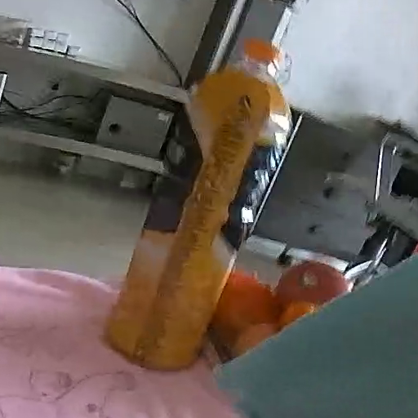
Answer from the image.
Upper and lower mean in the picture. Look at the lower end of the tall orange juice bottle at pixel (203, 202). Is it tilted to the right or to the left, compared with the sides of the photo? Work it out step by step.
Ends: lower (143, 366); upper (265, 41)
Result: Left.
